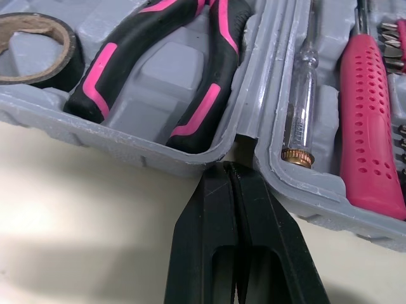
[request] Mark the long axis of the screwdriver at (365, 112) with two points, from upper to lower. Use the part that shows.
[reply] (355, 1) and (374, 217)
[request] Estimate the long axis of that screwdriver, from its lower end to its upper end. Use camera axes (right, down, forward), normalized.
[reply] (0.26, -0.83, 0.50)
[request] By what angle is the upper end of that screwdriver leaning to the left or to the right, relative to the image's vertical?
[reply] Left by 5°
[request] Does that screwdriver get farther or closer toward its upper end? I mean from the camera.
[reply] Farther
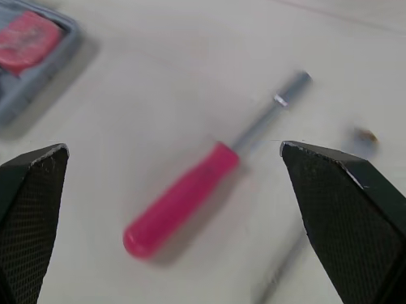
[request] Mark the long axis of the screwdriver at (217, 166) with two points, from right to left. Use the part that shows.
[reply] (309, 75) and (128, 252)
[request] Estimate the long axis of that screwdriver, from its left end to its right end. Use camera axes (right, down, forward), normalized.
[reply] (0.64, -0.59, 0.49)
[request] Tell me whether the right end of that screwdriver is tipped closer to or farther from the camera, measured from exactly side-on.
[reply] Farther
